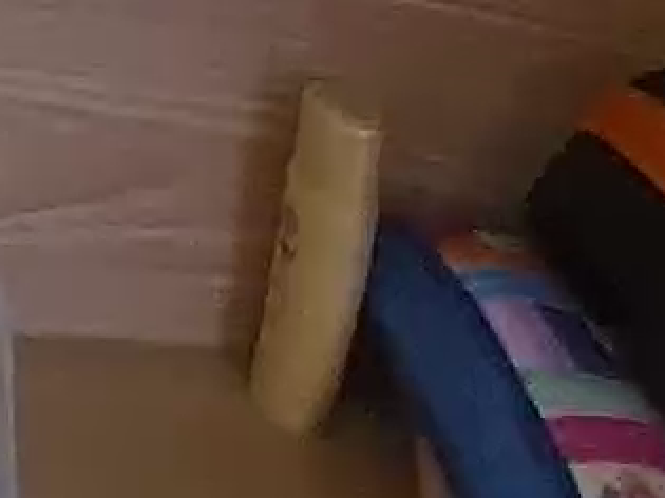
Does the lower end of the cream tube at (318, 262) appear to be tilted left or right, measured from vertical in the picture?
left

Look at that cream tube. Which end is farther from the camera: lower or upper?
lower

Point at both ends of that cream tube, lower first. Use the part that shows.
(281, 432) and (346, 90)

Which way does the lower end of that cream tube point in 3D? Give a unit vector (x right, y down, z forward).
x=-0.20, y=0.90, z=0.38

